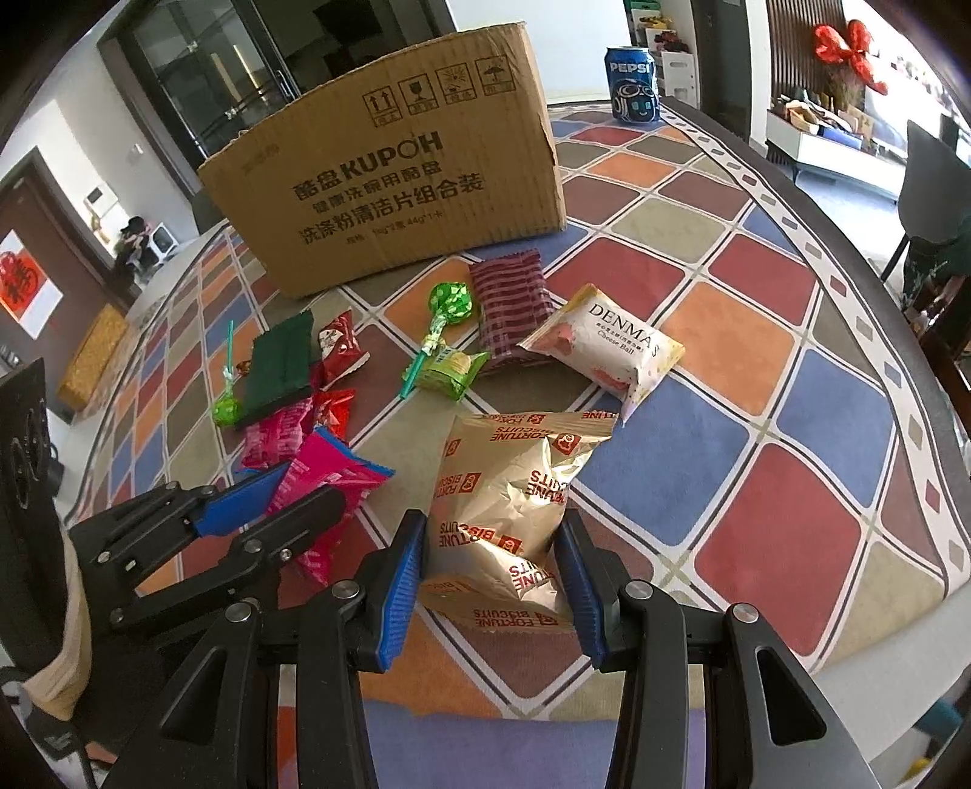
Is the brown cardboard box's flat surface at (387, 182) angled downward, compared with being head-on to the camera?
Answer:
Yes
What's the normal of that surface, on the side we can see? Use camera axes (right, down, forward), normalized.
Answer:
[-0.01, 0.85, -0.53]
